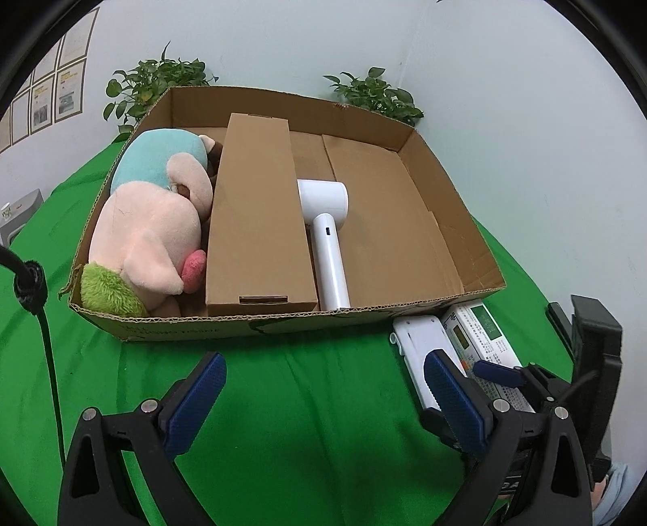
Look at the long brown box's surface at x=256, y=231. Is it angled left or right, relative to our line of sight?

right

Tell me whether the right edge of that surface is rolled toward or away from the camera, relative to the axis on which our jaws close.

away

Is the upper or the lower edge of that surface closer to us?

lower

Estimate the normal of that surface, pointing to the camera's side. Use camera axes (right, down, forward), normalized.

x=0.36, y=-0.50, z=-0.79

